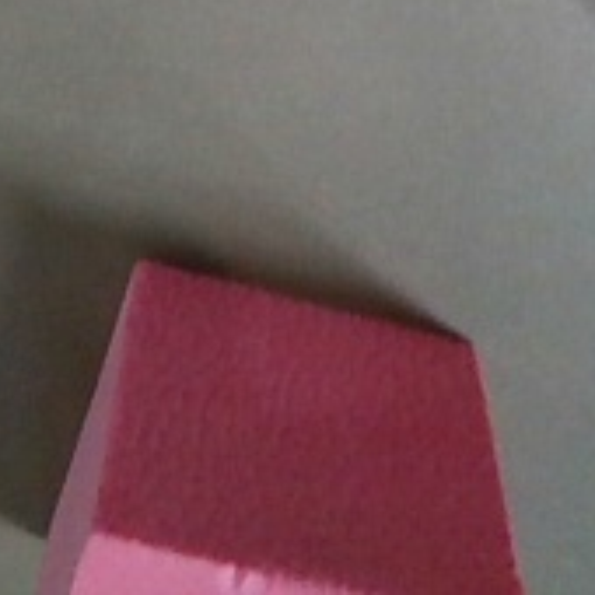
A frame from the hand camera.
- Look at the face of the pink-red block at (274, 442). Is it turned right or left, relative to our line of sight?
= Right
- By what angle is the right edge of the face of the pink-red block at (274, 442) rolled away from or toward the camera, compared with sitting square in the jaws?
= 19 deg away from the camera
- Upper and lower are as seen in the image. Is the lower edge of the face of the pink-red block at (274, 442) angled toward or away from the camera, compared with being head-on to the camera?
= Toward the camera
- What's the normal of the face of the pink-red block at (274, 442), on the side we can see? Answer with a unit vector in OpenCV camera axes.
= [0.30, -0.78, -0.55]
